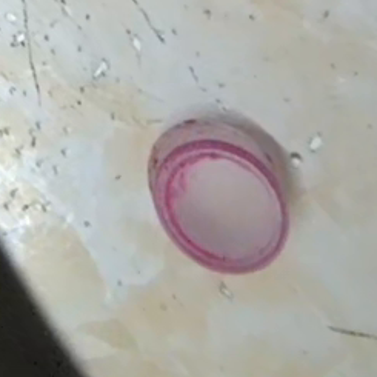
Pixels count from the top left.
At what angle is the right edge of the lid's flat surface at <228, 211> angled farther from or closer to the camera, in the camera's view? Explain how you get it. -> Normal (right, down, forward): x=0.04, y=0.45, z=-0.89
Result: 4° farther from the camera
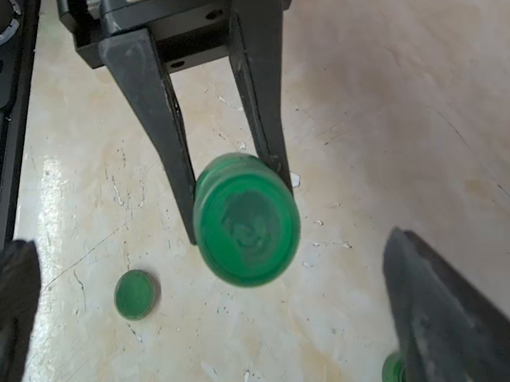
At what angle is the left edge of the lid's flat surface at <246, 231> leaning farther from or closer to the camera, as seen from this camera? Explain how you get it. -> Normal (right, down, forward): x=0.12, y=0.17, z=-0.98
Result: 6° closer to the camera
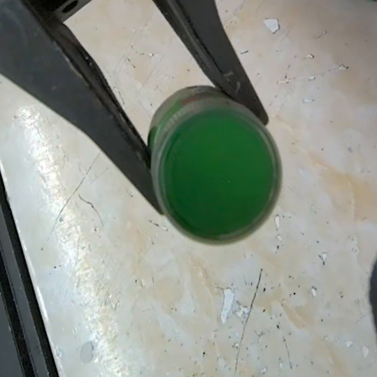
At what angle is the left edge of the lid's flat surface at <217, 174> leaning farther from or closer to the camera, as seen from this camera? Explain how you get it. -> Normal (right, down, forward): x=0.07, y=0.27, z=-0.96
Result: 8° closer to the camera
